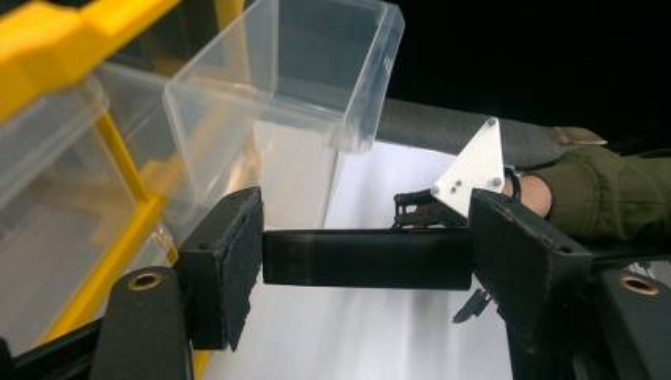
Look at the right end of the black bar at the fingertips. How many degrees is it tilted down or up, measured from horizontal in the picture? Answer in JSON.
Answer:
{"direction": "up", "degrees": 1}
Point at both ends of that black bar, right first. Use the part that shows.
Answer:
column 472, row 257 and column 262, row 260
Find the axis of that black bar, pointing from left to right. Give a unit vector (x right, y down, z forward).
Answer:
(1.00, -0.02, -0.02)
